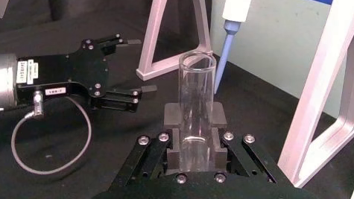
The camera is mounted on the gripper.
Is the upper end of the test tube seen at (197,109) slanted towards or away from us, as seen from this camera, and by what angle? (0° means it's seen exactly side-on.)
towards by 30 degrees
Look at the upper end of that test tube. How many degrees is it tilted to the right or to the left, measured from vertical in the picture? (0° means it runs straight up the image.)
right by 1 degree
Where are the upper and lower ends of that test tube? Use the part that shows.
(199,51) and (196,172)
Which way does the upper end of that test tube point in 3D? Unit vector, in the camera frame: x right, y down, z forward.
[0.01, -0.89, -0.46]
